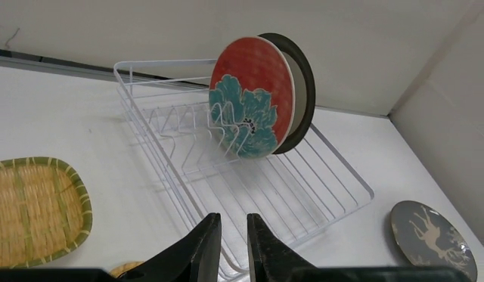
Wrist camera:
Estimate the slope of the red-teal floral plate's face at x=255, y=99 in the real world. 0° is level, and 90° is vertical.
84 degrees.
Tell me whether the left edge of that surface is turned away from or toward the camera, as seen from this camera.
Away.
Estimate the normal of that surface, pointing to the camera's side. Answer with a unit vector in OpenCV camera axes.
[-0.73, 0.10, -0.67]
